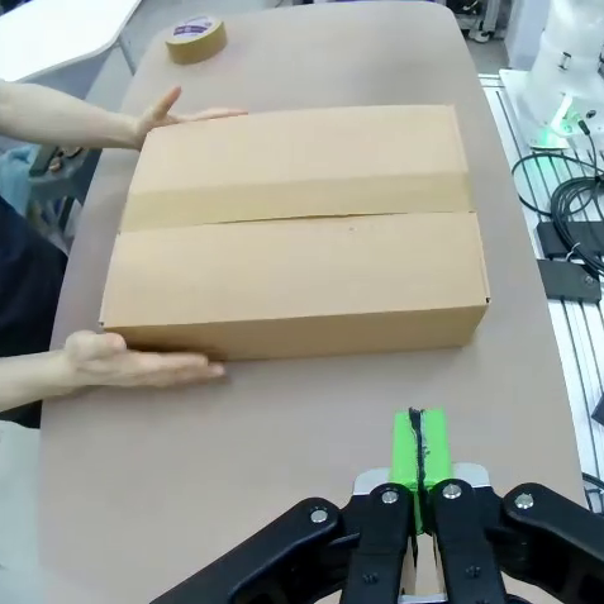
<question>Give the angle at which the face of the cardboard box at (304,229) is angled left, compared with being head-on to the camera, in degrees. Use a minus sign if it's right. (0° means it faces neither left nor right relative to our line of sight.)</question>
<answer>8</answer>
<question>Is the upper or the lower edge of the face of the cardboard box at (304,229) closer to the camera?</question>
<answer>the lower edge</answer>
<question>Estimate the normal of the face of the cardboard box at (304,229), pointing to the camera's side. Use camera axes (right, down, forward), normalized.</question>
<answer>(-0.13, -0.40, -0.91)</answer>
